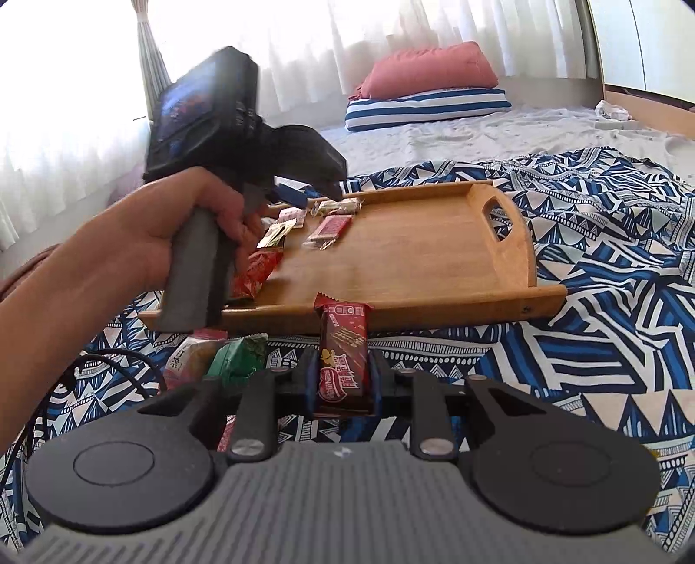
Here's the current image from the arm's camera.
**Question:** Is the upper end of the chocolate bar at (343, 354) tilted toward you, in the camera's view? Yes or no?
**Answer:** No

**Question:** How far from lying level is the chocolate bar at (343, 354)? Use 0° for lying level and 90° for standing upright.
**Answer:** 1 degree

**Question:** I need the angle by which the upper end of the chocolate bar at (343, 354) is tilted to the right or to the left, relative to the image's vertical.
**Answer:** To the left by 1 degree

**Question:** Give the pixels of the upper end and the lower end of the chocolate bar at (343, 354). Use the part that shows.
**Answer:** (343, 293) and (344, 416)

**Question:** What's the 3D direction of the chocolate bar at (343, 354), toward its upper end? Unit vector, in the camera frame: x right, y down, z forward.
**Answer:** (-0.02, -0.54, 0.84)

